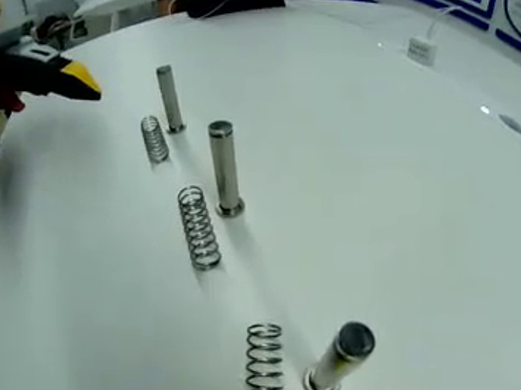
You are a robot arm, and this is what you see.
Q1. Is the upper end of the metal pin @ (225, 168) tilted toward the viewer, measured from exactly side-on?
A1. yep

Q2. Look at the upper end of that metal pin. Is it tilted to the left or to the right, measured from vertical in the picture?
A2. to the left

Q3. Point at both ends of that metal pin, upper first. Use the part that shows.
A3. (218, 120) and (232, 216)

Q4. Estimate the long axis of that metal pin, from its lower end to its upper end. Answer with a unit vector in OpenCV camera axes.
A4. x=-0.03, y=-0.70, z=-0.71

